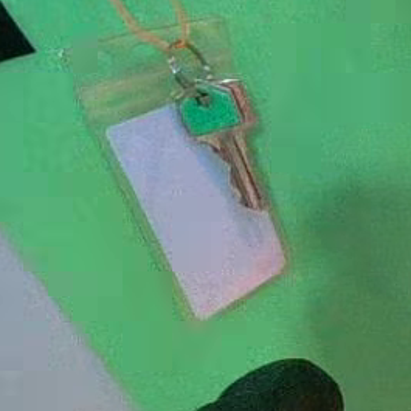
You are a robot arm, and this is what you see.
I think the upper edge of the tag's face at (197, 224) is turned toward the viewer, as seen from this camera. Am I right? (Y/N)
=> Y
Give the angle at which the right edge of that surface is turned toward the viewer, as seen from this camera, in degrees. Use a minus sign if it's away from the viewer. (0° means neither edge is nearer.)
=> -26
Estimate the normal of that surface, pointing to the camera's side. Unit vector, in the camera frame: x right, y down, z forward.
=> [0.45, 0.13, -0.89]
